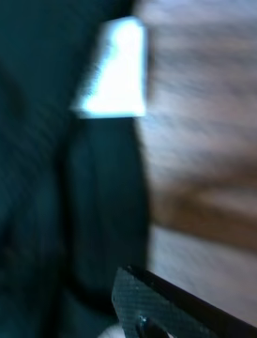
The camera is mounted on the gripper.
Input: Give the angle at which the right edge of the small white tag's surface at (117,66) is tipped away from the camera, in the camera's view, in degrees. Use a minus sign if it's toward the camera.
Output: -1
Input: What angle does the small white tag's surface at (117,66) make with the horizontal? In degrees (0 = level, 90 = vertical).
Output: 10°.
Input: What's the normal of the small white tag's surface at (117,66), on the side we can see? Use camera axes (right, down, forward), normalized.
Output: (0.00, 0.37, -0.93)
